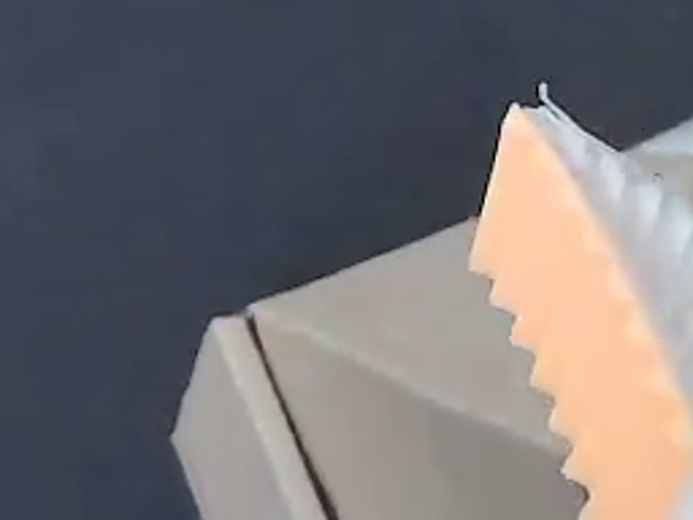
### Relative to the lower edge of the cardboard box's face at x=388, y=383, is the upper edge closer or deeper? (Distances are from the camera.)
Deeper

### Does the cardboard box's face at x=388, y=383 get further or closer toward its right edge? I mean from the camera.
Further

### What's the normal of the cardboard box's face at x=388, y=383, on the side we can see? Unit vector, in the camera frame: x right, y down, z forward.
x=0.17, y=-0.37, z=-0.91

